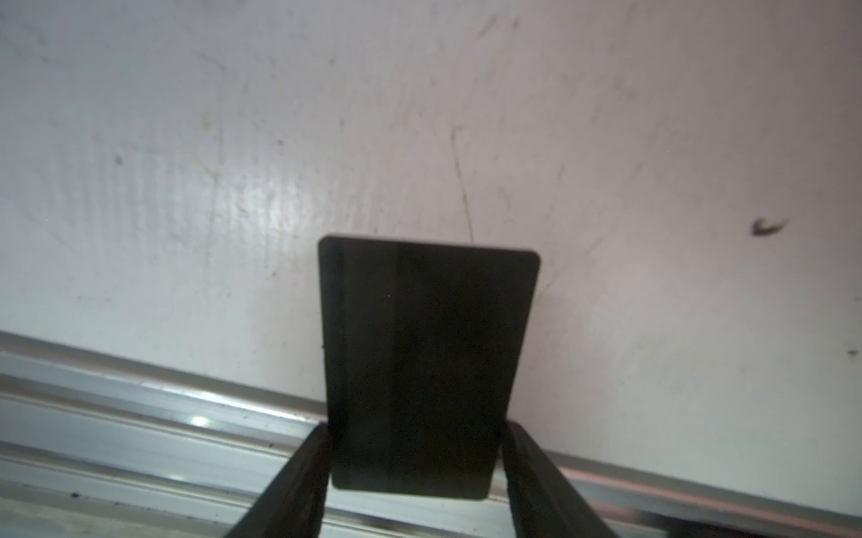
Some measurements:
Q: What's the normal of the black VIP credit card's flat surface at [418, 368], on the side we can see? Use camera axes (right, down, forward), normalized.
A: [0.02, 0.36, -0.93]
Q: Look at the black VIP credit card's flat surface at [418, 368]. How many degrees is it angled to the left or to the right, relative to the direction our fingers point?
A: 2° to the left
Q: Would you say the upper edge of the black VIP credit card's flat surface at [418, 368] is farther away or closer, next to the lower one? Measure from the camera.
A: Closer
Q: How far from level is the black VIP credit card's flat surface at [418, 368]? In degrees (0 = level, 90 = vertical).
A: 2°
